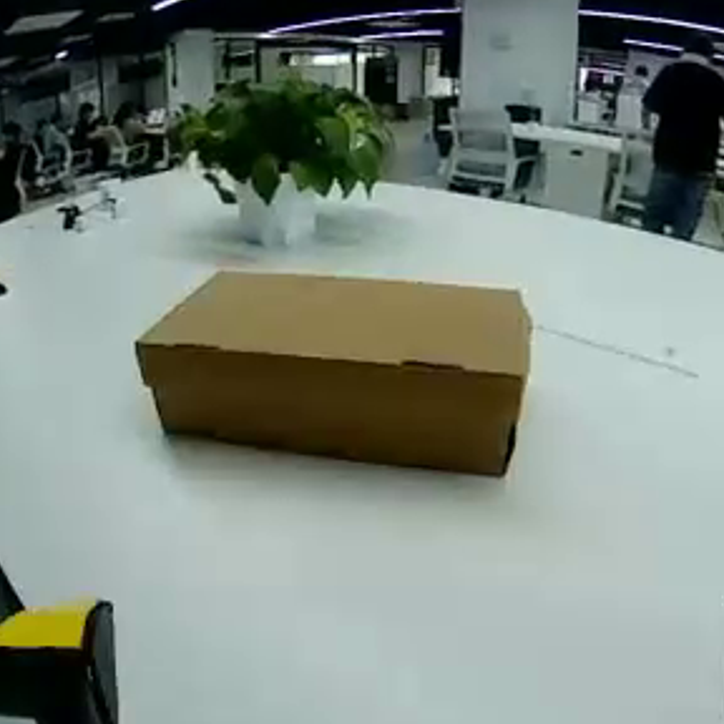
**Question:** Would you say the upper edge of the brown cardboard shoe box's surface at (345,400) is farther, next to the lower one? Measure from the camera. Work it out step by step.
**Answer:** Normal (right, down, forward): x=-0.24, y=0.52, z=-0.82
Result: No.

